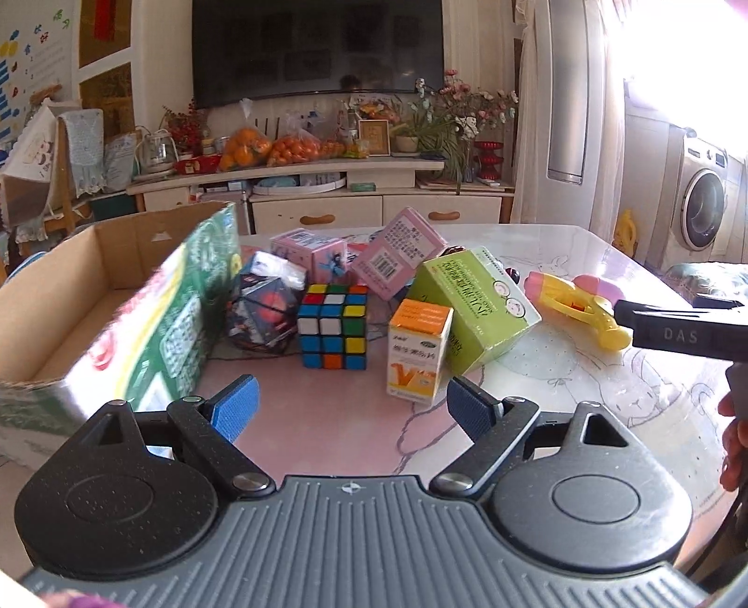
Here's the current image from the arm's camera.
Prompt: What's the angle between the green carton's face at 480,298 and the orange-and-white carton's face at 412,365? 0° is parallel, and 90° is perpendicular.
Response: 67 degrees

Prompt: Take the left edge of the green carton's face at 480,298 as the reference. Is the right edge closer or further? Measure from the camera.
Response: further

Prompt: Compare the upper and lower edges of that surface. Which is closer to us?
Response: lower

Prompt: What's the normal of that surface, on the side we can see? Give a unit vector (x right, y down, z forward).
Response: x=0.14, y=-0.52, z=-0.84

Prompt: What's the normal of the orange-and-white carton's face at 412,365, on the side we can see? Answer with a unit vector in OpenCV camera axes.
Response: x=-0.34, y=0.47, z=-0.82

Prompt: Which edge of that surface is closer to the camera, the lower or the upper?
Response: upper

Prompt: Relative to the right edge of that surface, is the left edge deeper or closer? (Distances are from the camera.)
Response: deeper

